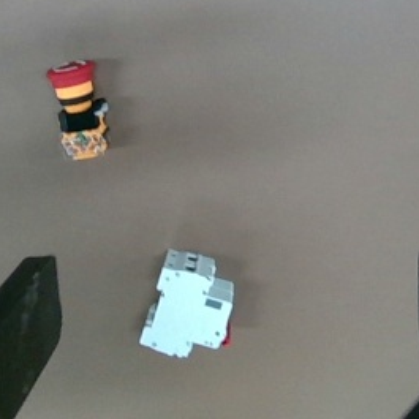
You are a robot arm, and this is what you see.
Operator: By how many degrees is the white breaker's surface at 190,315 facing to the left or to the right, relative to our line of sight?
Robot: 7 degrees left
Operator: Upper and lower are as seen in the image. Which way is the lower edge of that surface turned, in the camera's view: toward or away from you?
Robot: Away
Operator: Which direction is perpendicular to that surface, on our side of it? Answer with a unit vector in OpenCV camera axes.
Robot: x=-0.08, y=0.38, z=-0.92
